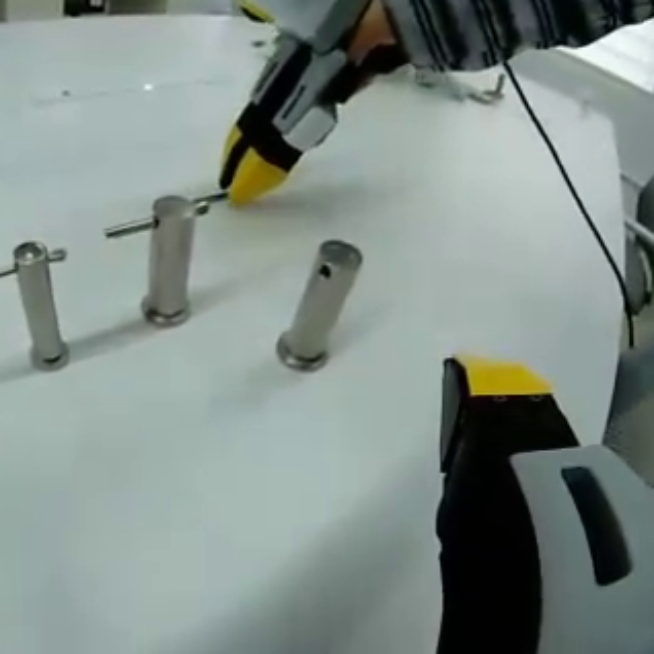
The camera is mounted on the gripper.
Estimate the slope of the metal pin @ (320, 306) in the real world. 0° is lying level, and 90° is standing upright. 89 deg.
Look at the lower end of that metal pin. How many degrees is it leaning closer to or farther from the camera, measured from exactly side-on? 43 deg farther from the camera.
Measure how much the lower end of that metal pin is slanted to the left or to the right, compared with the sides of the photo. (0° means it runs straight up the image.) 22 deg to the left.
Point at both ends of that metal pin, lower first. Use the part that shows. (293, 369) and (345, 242)
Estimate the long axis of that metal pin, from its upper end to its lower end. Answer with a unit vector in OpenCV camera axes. [-0.29, 0.66, 0.69]
